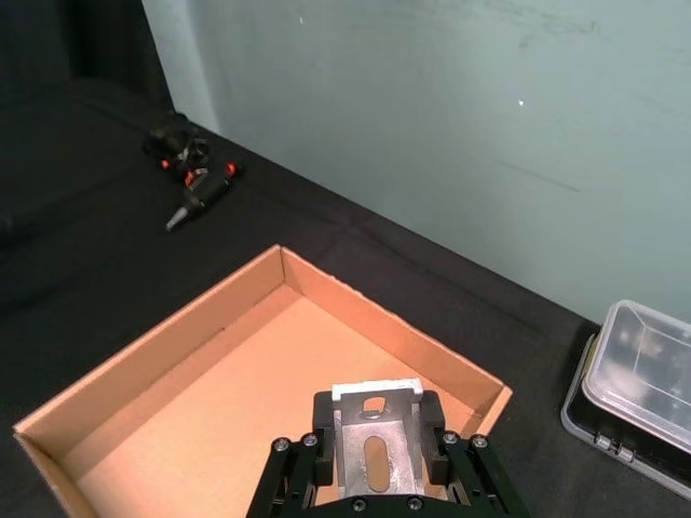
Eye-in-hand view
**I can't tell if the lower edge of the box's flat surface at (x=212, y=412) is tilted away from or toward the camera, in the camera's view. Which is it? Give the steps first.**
Normal (right, down, forward): x=0.03, y=-0.72, z=-0.69
Result: Toward

